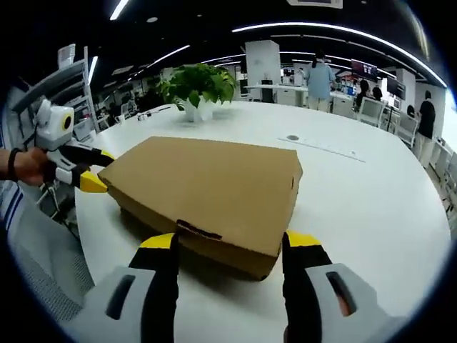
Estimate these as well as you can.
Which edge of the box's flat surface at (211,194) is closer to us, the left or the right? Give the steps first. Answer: Normal (right, down, forward): [-0.11, -0.80, -0.58]
Result: the right edge
